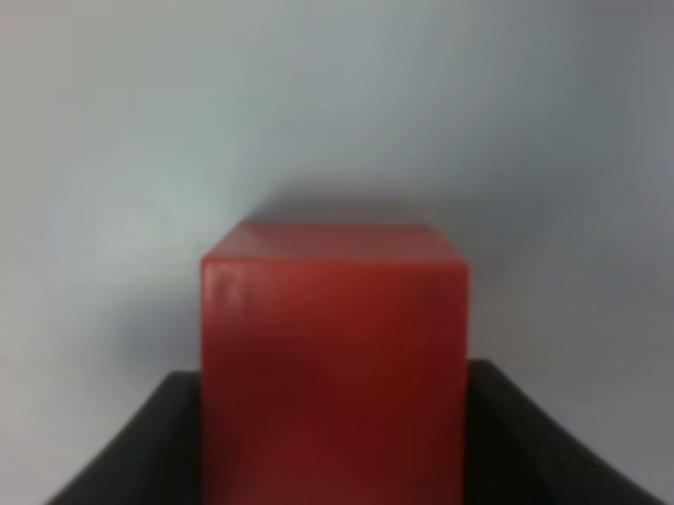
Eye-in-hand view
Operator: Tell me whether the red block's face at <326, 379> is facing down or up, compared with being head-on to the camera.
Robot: Down.
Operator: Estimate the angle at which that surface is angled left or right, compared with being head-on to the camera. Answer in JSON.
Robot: {"direction": "right", "degrees": 4}
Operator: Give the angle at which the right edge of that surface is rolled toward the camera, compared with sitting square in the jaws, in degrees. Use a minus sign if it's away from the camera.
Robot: 0
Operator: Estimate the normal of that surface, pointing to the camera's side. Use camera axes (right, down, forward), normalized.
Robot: [0.08, 0.21, -0.97]
